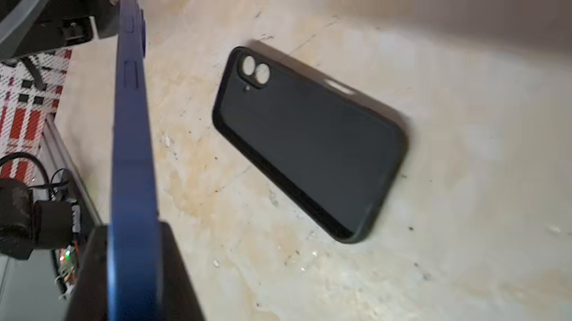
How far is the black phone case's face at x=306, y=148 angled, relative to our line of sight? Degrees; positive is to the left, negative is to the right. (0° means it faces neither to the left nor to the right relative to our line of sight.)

39

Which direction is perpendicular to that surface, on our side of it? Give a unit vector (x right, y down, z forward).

x=-0.67, y=-0.04, z=-0.75

